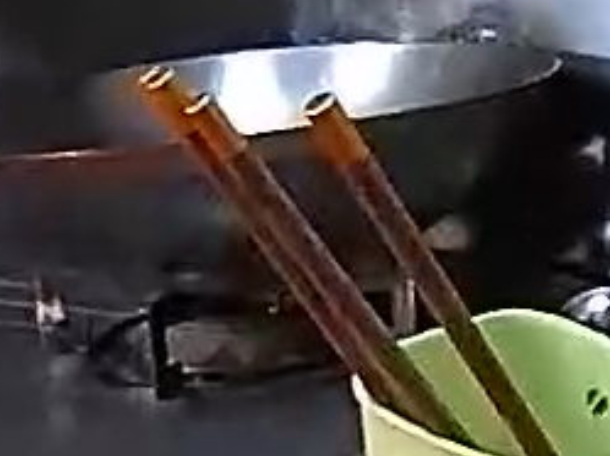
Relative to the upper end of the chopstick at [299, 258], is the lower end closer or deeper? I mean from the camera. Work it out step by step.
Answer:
Ends: lower [448, 455]; upper [155, 59]
Axis, upper to lower (right, down, forward): x=0.53, y=0.71, z=0.46
Result: deeper
